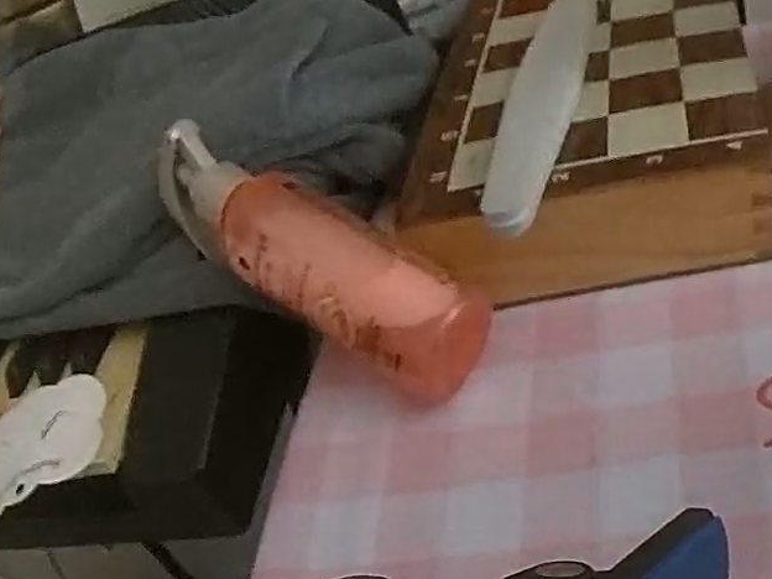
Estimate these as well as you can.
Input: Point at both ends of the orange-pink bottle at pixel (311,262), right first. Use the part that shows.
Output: (477,360) and (154,157)
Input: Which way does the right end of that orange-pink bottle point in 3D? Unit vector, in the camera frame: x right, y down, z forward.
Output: x=0.76, y=0.41, z=-0.51
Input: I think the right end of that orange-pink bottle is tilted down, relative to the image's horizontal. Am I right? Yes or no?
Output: yes
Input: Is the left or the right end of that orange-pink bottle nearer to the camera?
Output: the right end
